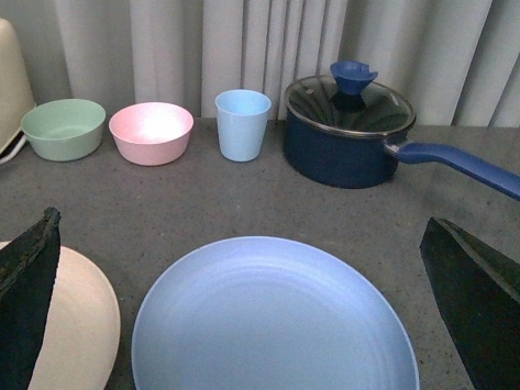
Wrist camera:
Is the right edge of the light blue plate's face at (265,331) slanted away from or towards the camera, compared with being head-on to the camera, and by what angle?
away by 8°
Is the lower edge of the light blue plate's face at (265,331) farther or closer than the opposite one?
closer
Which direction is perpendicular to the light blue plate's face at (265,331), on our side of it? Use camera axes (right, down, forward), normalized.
(0.10, -0.77, -0.63)
